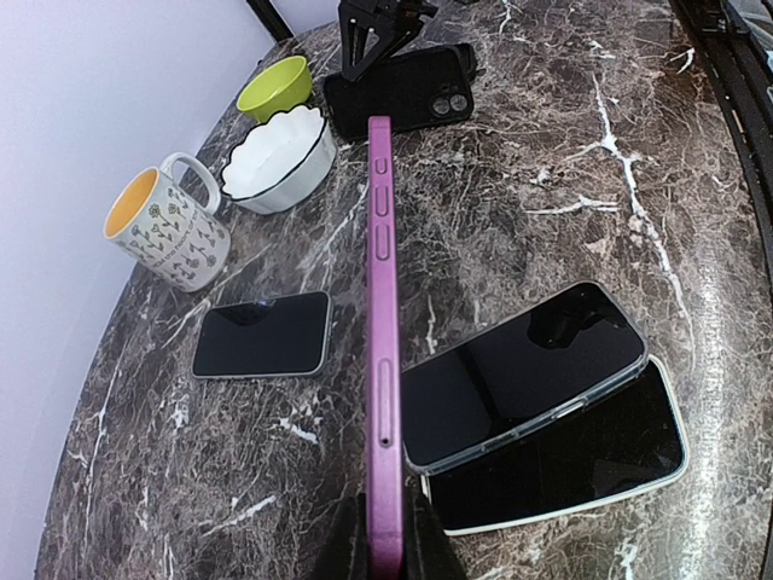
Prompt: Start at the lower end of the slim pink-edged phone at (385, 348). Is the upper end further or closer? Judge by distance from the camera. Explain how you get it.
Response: Ends: upper (382, 116); lower (386, 579)
Axis, lower to upper (right, down, forward): [-0.01, -0.87, 0.50]
Result: Further

